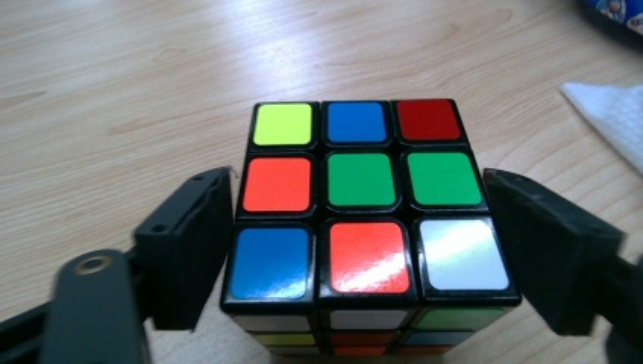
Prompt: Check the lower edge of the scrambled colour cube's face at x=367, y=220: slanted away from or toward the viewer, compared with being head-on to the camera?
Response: Toward

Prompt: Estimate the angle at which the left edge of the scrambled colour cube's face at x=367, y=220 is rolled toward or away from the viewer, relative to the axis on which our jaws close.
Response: 3° away

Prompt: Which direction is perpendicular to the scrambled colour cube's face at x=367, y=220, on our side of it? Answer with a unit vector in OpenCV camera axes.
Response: [-0.05, -0.57, -0.82]

